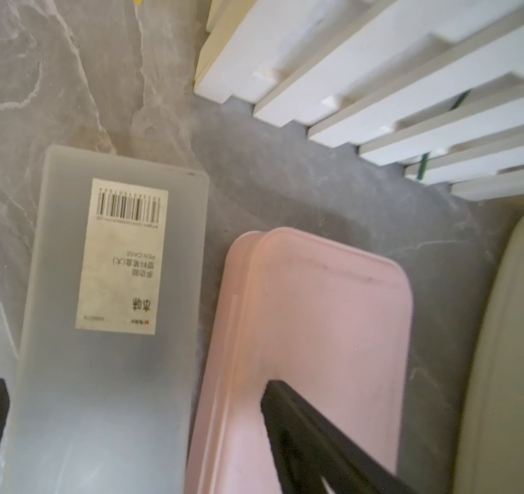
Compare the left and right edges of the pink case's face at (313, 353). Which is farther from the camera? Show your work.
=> Normal (right, down, forward): [0.58, -0.04, -0.82]
Result: Right
